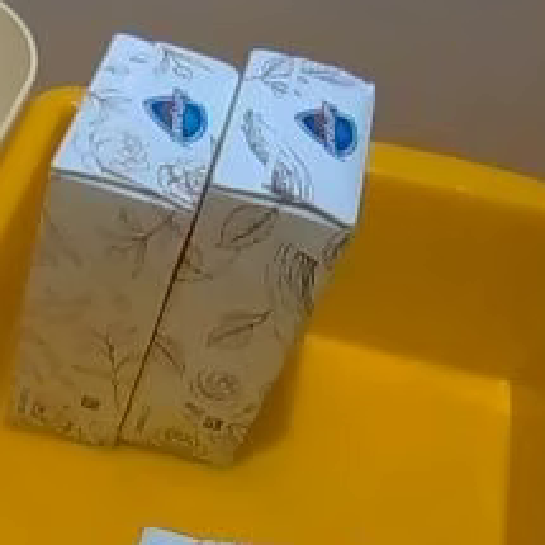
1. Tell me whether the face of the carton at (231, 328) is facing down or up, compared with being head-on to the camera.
Down
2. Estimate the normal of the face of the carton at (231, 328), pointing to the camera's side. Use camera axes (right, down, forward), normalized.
(-0.11, 0.63, -0.76)
